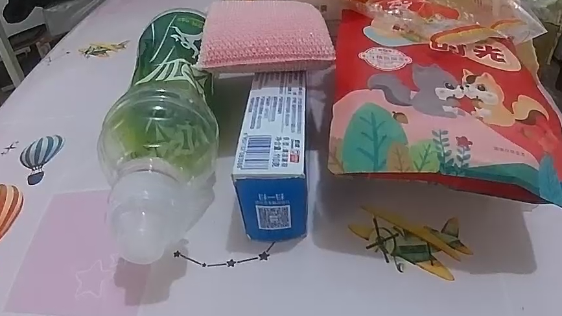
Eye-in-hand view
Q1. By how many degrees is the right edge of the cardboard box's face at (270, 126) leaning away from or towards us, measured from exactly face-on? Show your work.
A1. Normal (right, down, forward): (-0.04, -0.75, -0.66)
Result: Towards by 6°

